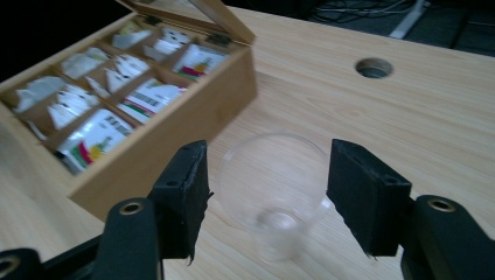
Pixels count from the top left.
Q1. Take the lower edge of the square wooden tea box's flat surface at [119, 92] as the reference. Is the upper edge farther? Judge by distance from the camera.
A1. yes

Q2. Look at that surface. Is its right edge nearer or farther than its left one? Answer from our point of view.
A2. nearer

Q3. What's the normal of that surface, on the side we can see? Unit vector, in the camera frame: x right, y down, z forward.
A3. [-0.15, -0.64, -0.75]

